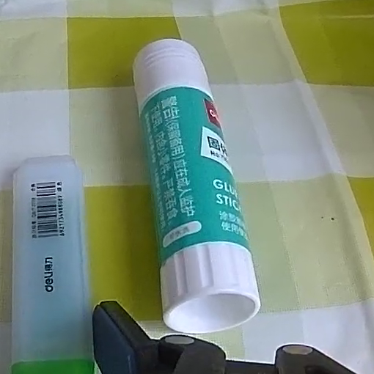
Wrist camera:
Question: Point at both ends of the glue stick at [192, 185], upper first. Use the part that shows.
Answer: [163, 39] and [211, 331]

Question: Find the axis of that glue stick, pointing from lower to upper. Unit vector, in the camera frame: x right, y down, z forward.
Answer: [-0.13, -0.79, 0.60]

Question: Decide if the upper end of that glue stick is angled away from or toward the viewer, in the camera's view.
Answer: Away from the viewer.

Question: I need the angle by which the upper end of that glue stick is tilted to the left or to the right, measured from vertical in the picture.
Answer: To the left by 9°.

